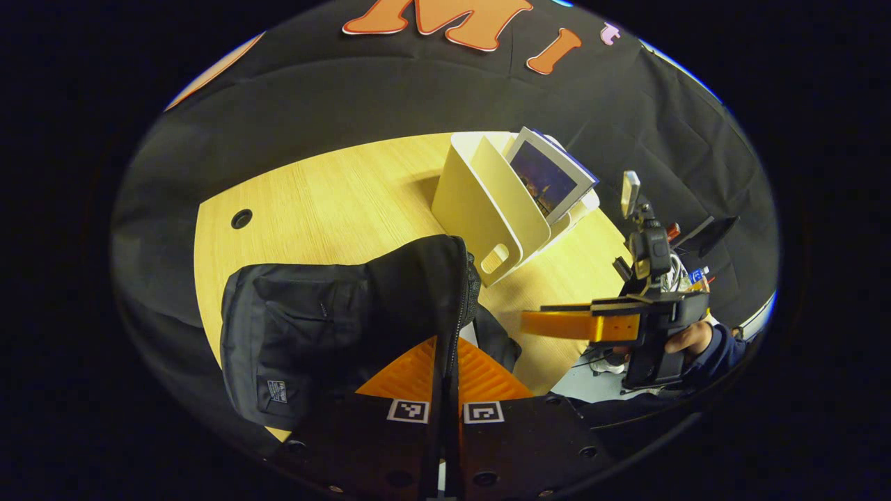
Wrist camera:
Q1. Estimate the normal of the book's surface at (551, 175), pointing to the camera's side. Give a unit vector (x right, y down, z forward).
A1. (-0.80, 0.32, -0.50)

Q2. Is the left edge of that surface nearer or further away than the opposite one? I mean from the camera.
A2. Further away.

